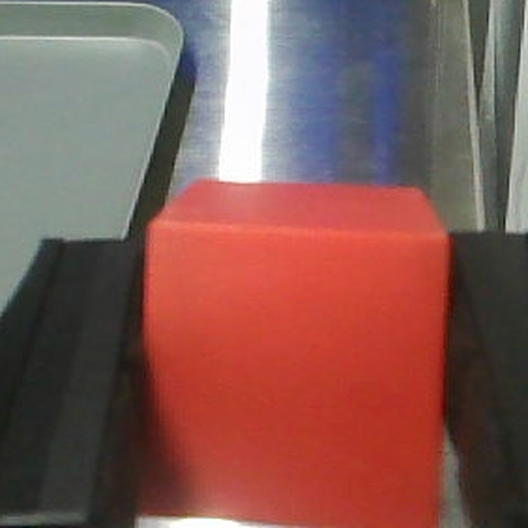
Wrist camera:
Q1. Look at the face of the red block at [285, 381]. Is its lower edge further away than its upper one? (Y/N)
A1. Y

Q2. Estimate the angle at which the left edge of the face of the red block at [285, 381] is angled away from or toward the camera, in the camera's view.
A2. away by 4 degrees

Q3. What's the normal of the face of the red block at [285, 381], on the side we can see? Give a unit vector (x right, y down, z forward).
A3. (-0.08, 0.37, -0.92)

